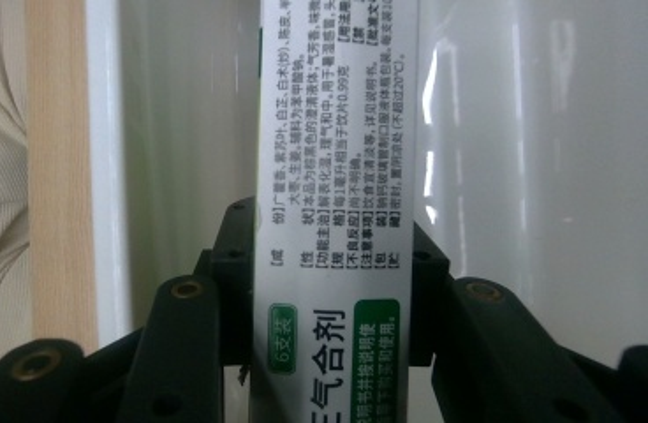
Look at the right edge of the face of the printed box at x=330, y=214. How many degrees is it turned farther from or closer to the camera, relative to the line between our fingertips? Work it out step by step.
Normal (right, down, forward): x=0.10, y=0.02, z=-0.99
Line between the fingertips: x=0.99, y=0.01, z=0.14
Result: 2° closer.

